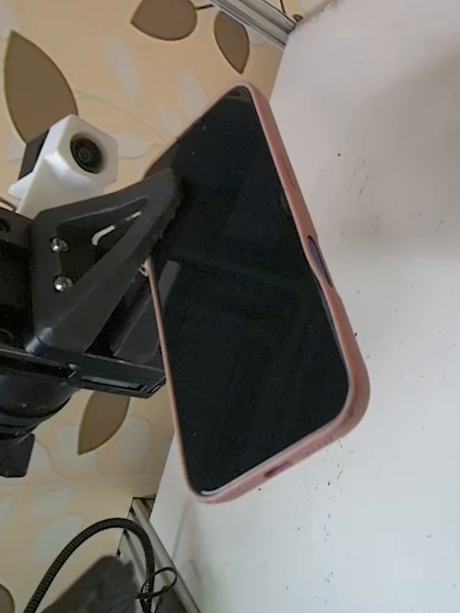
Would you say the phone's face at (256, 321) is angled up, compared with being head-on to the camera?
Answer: yes
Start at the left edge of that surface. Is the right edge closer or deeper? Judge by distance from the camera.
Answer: closer
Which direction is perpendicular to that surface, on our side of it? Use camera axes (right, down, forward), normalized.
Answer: (-0.73, -0.24, -0.64)
